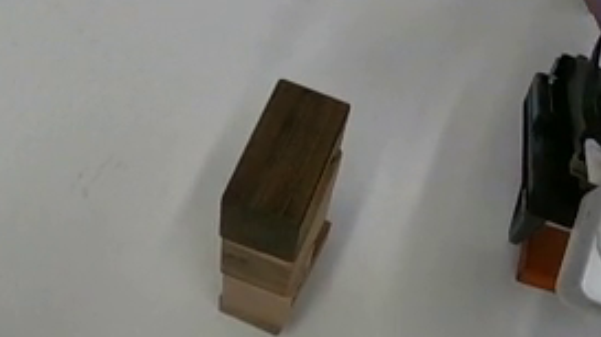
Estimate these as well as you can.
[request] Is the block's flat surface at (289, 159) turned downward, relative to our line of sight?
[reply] No
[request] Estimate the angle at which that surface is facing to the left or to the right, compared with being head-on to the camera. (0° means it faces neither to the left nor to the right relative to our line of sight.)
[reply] 6° right
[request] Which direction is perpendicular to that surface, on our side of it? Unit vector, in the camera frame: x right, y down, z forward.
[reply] (0.10, -0.55, -0.83)
